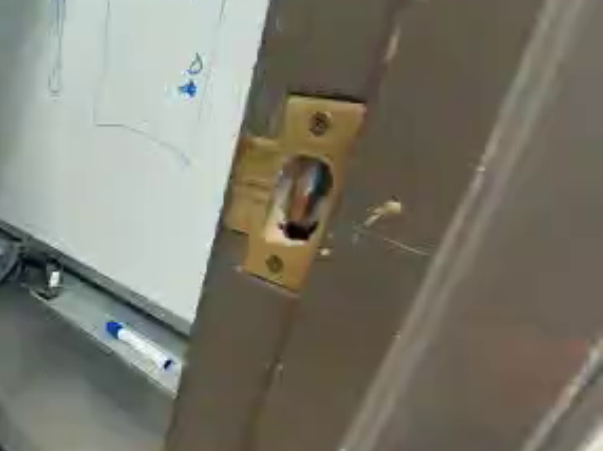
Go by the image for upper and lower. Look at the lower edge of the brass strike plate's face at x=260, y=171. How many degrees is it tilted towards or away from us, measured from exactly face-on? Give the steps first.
Normal (right, down, forward): x=-0.57, y=0.11, z=-0.82
Result: 4 degrees away.
